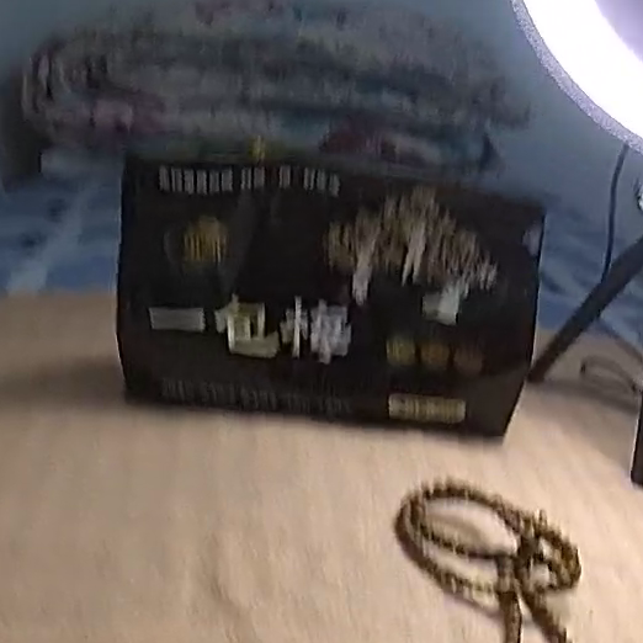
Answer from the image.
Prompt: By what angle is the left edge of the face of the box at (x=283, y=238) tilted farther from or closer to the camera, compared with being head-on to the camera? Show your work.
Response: Normal (right, down, forward): x=0.10, y=0.10, z=-0.99
Result: 3 degrees closer

